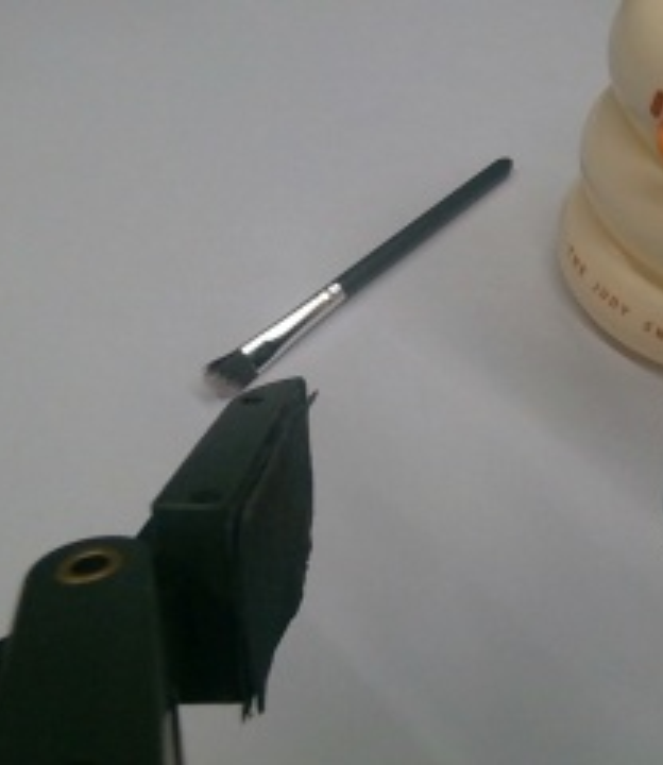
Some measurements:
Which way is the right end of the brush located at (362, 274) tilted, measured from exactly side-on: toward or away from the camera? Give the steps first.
Ends: right (511, 160); left (215, 388)
Axis, left to right (right, down, forward): (0.70, -0.60, 0.40)
Result: away from the camera
